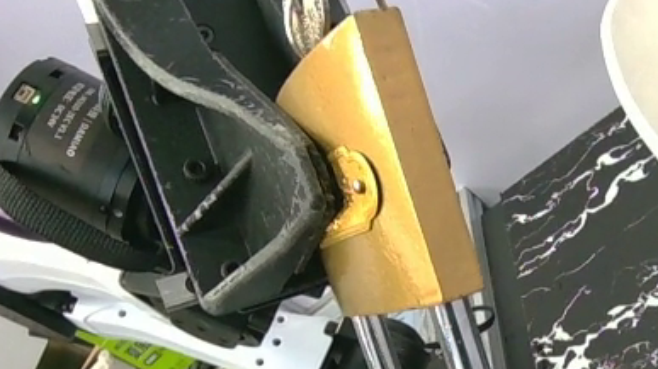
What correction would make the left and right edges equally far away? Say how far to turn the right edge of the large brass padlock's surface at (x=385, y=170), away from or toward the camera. turn it away from the camera by 63°
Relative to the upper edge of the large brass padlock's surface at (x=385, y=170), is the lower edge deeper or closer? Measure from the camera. deeper
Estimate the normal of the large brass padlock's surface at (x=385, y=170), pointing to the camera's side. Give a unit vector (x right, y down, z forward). (-0.90, 0.25, -0.37)
